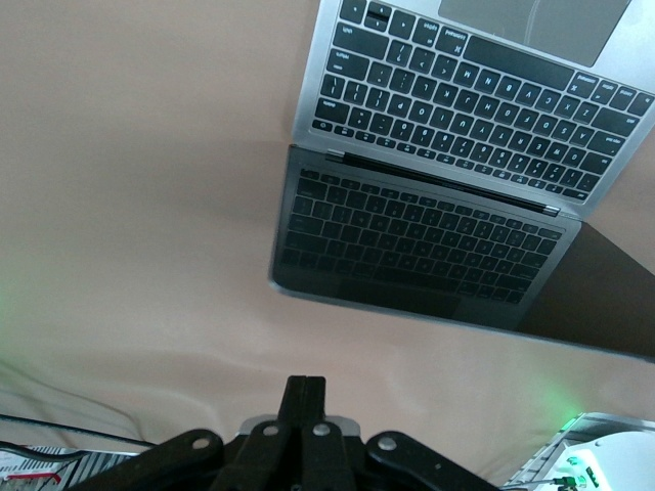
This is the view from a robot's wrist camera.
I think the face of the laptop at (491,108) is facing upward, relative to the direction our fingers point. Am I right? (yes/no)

no

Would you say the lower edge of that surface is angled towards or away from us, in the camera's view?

away

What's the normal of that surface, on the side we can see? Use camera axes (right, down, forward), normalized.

x=0.04, y=0.55, z=-0.84

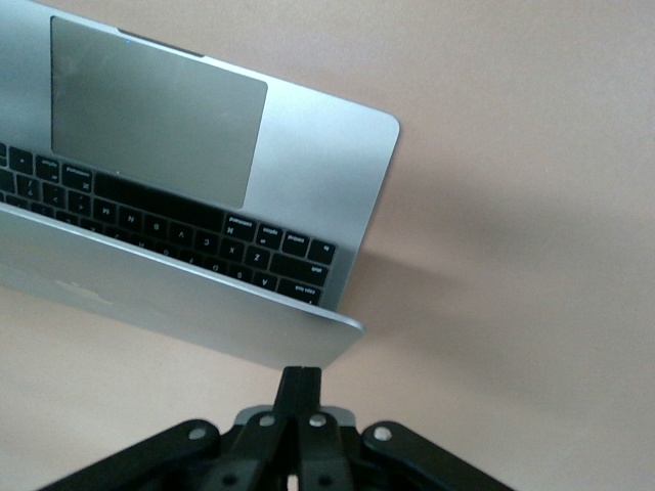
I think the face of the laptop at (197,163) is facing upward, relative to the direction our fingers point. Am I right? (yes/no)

no

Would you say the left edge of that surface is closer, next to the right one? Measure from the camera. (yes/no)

no

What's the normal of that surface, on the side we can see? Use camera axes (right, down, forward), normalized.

x=-0.10, y=0.38, z=-0.92

